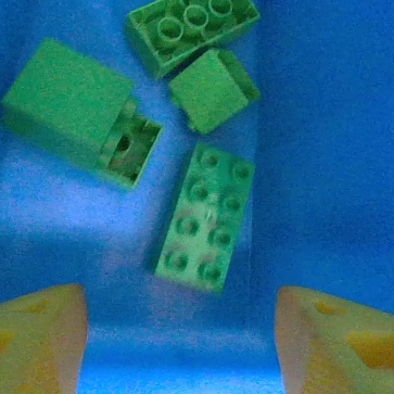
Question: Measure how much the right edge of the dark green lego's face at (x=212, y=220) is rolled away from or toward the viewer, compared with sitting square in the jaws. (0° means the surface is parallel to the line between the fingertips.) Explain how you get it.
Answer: Normal (right, down, forward): [0.32, -0.13, -0.94]
Line between the fingertips: [1.00, 0.00, 0.03]
Result: Away by 17°.

